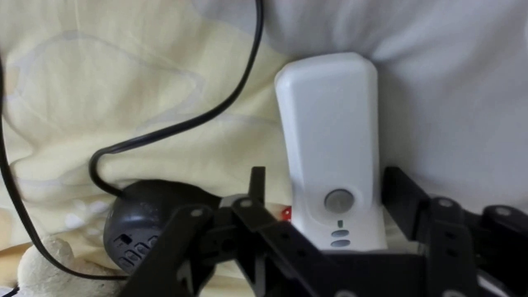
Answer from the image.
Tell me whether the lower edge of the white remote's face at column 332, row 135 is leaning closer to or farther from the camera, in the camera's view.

Farther.

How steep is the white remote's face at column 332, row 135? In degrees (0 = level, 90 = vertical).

13 deg.

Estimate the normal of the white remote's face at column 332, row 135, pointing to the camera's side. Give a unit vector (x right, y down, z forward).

[-0.08, 0.32, -0.95]

